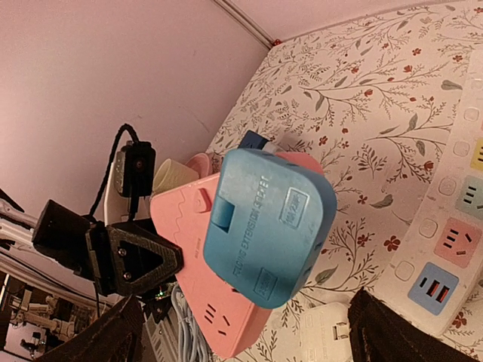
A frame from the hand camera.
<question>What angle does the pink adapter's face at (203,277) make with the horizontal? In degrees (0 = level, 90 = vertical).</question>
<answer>34°.</answer>
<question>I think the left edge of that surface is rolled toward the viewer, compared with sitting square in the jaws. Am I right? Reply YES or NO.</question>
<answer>NO</answer>
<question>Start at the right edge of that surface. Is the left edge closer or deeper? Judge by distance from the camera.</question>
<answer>Deeper.</answer>
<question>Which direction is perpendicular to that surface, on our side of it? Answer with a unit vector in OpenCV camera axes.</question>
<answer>x=-0.64, y=0.06, z=-0.76</answer>
